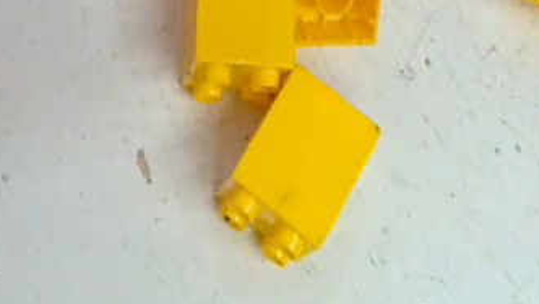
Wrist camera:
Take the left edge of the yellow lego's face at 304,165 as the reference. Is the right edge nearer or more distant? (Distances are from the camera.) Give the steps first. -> Normal (right, down, forward): (0.20, -0.18, -0.96)
Result: More distant
